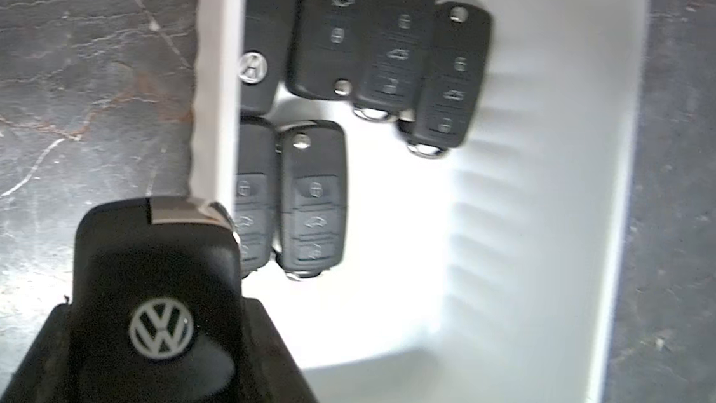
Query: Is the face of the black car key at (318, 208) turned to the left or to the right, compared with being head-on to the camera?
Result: right
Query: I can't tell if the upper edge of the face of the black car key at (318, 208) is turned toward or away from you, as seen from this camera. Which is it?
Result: toward
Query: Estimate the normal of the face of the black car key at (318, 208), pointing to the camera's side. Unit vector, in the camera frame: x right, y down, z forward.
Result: x=0.57, y=0.31, z=-0.76
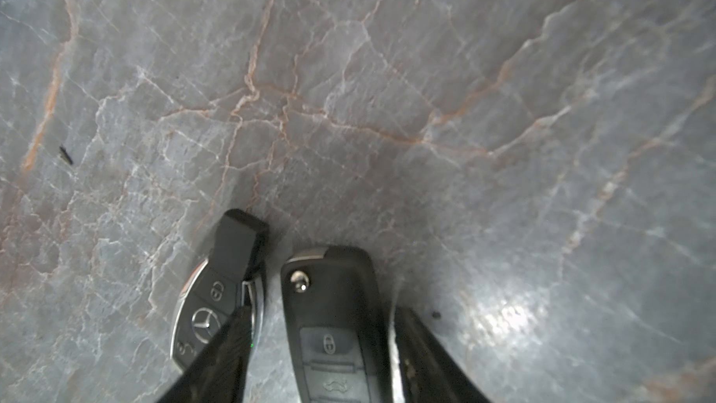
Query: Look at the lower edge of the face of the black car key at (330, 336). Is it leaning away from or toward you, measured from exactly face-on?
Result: away
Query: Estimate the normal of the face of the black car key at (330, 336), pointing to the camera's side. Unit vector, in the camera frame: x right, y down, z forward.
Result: x=-0.11, y=0.29, z=-0.95
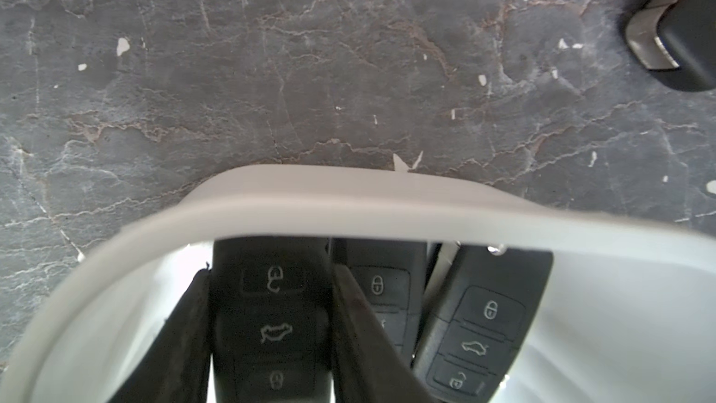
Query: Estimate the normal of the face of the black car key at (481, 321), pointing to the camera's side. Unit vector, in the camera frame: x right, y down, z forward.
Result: x=0.24, y=0.34, z=-0.91
